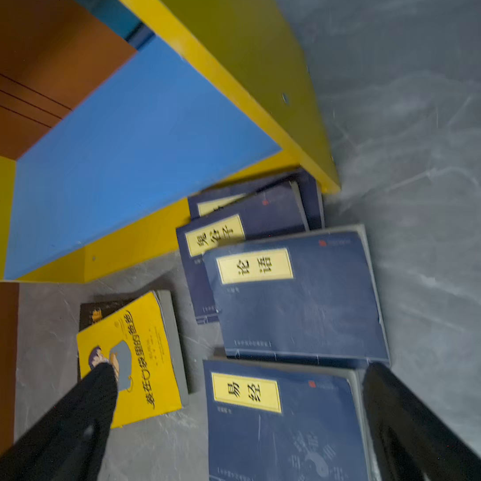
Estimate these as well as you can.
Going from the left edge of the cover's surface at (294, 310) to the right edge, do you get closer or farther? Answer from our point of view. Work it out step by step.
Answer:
Normal (right, down, forward): [-0.52, 0.18, -0.84]
Result: Closer.
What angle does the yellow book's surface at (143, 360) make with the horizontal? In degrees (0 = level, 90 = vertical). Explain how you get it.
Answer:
Normal (right, down, forward): [-0.54, -0.05, -0.84]
Up: [-0.55, -0.13, -0.83]
Result: 5°.
